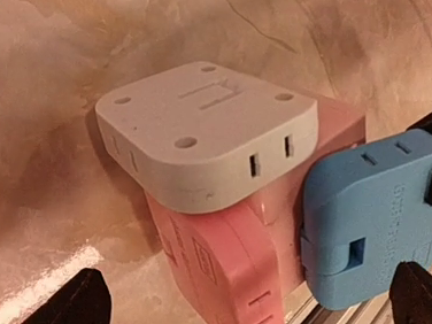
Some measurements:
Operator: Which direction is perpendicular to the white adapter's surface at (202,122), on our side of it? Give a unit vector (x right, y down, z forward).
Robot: (-0.15, -0.80, -0.59)
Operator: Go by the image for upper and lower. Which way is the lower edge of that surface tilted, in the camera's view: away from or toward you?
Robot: toward
